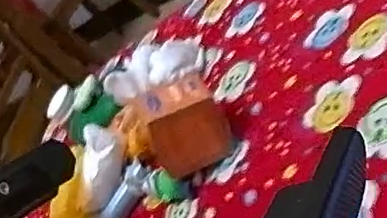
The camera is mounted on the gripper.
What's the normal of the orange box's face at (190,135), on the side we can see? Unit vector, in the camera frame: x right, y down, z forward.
[0.24, 0.34, -0.91]
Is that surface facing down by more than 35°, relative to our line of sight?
No
